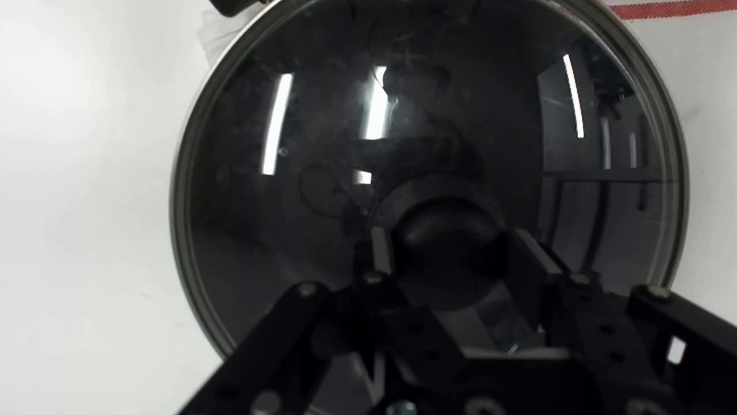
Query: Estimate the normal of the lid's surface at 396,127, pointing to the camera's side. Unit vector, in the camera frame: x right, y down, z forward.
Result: [-0.02, 0.16, -0.99]
